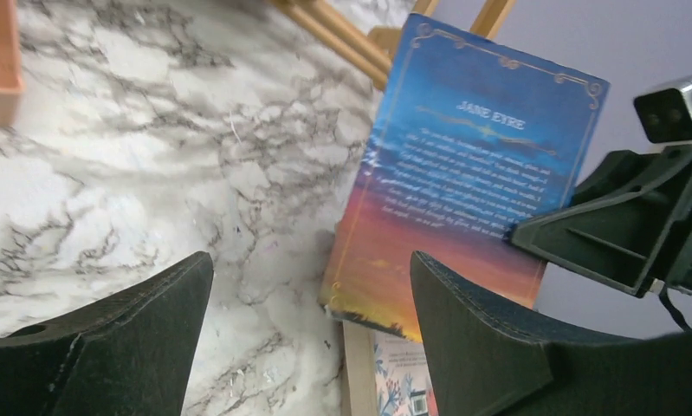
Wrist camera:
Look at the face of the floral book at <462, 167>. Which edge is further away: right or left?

right

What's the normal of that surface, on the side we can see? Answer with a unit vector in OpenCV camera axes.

(0.08, 0.02, -1.00)

